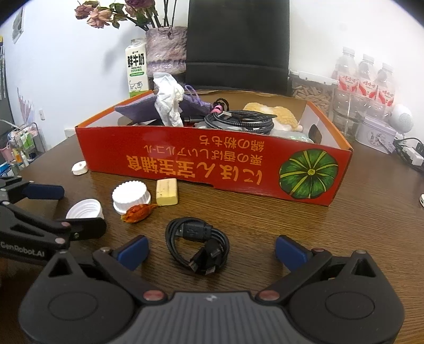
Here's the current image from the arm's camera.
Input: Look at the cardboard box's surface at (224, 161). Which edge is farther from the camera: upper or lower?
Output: The lower edge.
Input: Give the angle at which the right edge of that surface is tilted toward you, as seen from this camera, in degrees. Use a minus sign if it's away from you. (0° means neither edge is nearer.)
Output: 13
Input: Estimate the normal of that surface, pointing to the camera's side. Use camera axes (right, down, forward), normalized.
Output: [-0.24, 0.57, -0.78]
